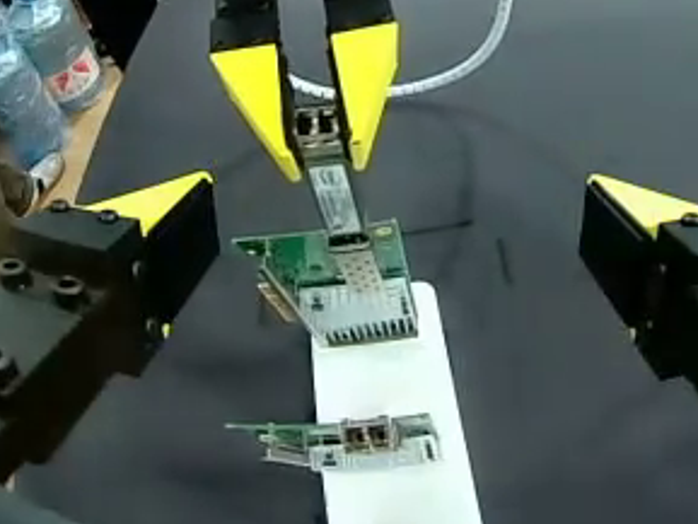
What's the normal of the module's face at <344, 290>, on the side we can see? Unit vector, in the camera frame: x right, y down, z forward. (0.09, 0.88, -0.46)
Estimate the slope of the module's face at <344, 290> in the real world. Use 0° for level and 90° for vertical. 89 degrees
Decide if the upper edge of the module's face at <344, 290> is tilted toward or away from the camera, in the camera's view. Toward
